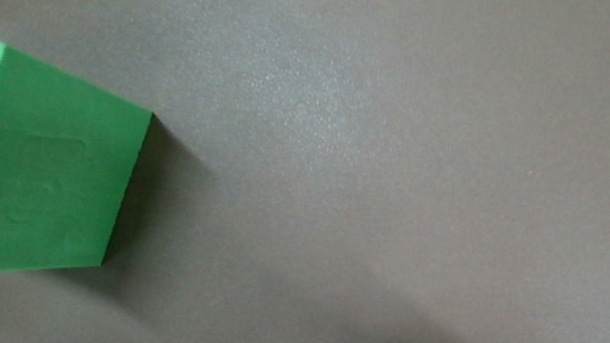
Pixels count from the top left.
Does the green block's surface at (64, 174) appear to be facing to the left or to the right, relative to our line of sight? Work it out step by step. Normal (right, down, forward): x=0.88, y=0.35, z=-0.33
Result: Right
